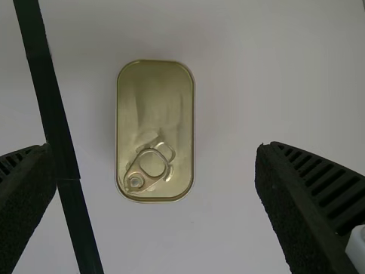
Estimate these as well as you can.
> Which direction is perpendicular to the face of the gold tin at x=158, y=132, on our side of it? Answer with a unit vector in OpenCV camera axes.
[0.13, 0.03, -0.99]
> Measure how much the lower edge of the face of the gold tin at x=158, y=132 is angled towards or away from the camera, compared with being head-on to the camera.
away from the camera by 1 deg
